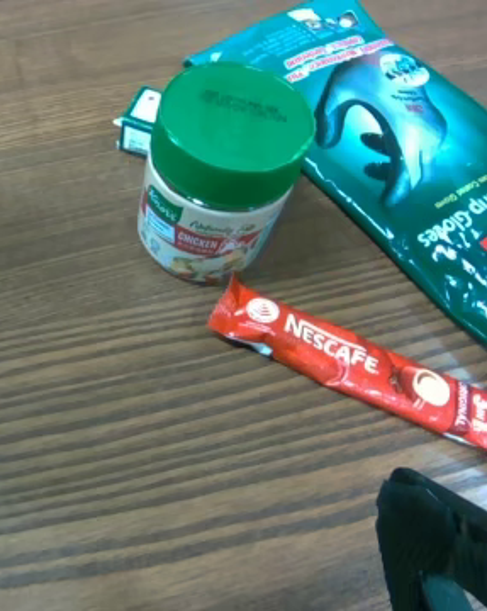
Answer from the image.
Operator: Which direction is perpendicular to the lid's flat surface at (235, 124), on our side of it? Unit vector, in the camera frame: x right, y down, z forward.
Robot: (0.24, -0.46, -0.86)
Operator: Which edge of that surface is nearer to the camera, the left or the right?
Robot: left
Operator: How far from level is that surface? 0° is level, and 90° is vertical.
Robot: 2 degrees
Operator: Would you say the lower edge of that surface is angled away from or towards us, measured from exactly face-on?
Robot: towards
